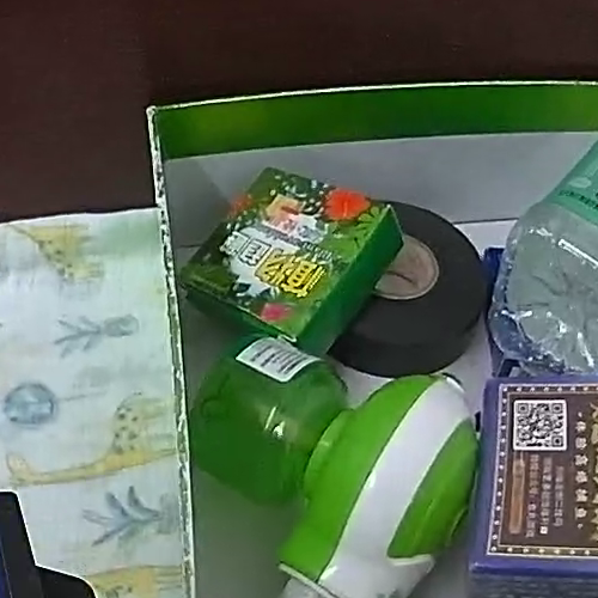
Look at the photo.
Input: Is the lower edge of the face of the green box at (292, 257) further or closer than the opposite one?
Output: closer
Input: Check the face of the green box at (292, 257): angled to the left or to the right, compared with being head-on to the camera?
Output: left
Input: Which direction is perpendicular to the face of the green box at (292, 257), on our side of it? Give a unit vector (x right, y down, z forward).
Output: x=-0.28, y=-0.60, z=-0.75
